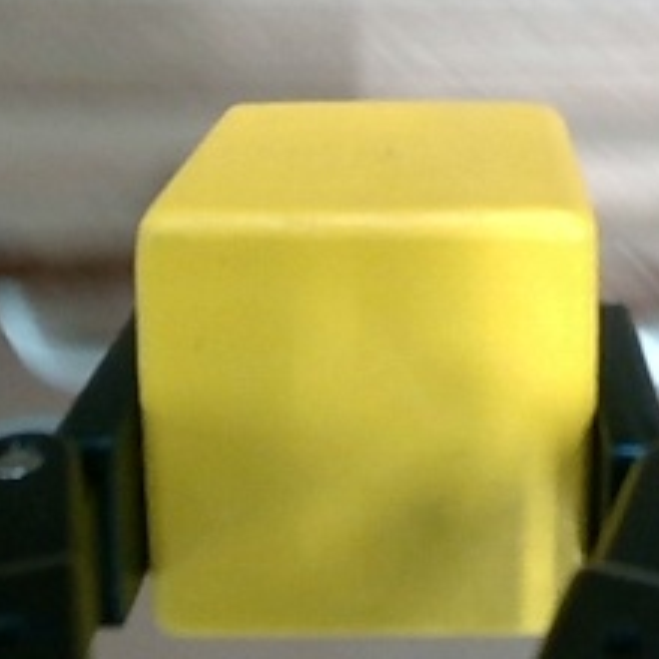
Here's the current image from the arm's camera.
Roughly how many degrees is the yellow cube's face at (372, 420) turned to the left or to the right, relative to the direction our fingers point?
to the right by 1 degree

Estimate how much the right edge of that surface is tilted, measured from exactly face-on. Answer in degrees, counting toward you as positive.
3

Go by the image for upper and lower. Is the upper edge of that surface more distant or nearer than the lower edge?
nearer

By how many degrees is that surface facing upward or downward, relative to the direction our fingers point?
upward by 2 degrees

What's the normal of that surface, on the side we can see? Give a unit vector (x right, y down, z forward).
x=-0.09, y=0.38, z=-0.92

